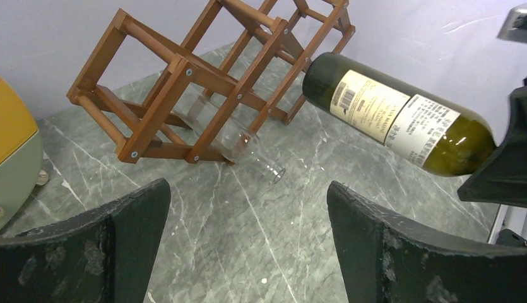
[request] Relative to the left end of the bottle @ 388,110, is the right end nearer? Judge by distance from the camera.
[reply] yes
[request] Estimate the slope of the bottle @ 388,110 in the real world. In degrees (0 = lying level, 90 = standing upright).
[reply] 7°
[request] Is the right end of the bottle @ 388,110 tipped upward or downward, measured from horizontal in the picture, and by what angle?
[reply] 29° downward
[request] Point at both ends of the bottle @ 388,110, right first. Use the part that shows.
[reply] 482,163 and 310,66
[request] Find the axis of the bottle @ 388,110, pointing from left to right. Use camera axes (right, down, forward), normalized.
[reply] [0.65, 0.57, -0.51]
